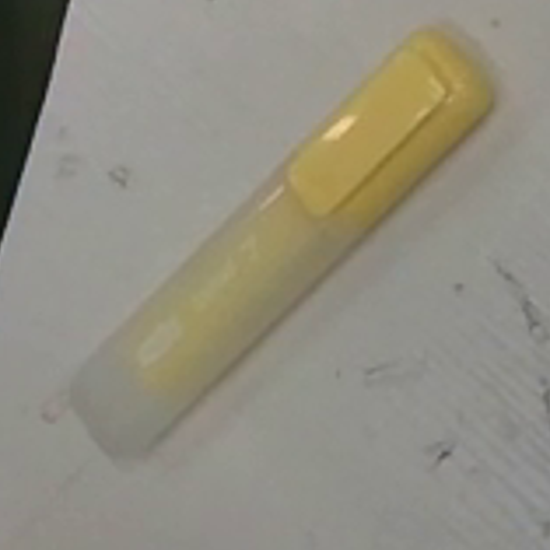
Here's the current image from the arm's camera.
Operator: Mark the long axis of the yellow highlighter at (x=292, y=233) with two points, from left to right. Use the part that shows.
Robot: (x=91, y=434) and (x=475, y=50)
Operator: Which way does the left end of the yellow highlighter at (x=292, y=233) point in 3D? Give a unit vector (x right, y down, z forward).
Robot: (-0.64, 0.61, 0.46)
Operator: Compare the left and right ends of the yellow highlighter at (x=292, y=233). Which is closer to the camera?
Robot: Right.
